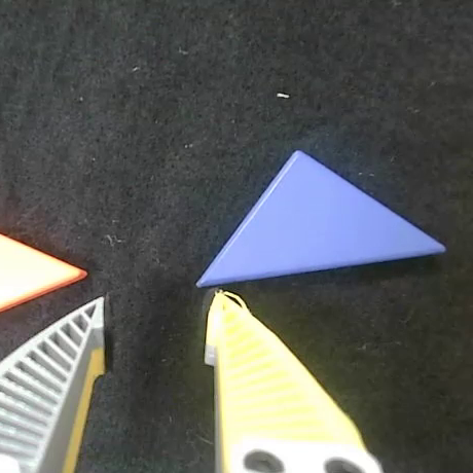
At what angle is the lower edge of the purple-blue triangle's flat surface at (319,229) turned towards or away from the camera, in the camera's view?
6° towards.

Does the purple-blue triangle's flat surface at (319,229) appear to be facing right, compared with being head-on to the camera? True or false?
True.

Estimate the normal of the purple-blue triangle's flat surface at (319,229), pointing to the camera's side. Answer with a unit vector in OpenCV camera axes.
(0.08, -0.09, -0.99)

